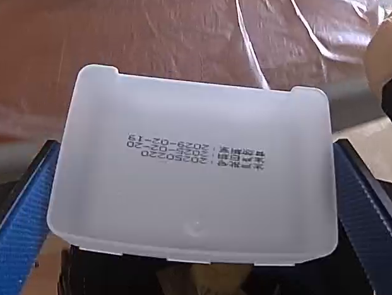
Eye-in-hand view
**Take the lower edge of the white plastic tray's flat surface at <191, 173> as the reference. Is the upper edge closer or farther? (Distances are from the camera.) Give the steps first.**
Normal (right, down, forward): x=0.08, y=-0.35, z=-0.93
Result: Farther

